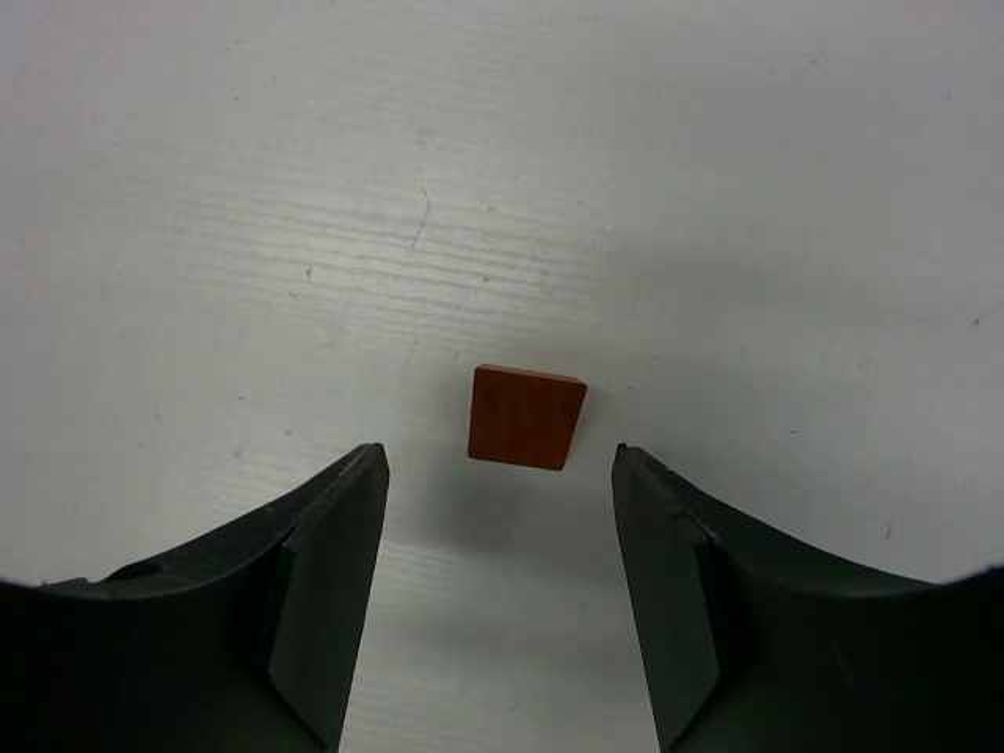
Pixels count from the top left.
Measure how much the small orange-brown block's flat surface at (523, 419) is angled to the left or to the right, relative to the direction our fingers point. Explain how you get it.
Normal (right, down, forward): x=-0.06, y=0.45, z=-0.89
Fingers: x=0.00, y=-0.76, z=0.65
Result: To the left by 3 degrees
